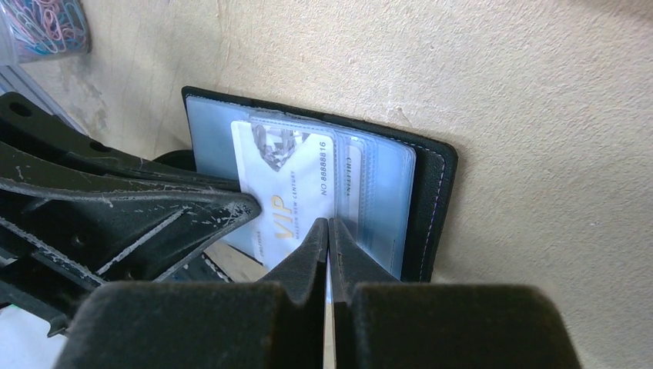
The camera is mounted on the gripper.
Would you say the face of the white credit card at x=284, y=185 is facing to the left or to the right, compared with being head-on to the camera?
to the left

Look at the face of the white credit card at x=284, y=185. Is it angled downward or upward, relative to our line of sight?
downward

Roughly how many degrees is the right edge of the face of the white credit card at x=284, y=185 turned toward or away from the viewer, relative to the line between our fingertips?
29° toward the viewer

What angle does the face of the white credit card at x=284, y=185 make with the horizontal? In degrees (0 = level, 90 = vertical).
7°

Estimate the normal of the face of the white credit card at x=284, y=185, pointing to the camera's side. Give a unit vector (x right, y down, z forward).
(-0.50, 0.42, -0.76)

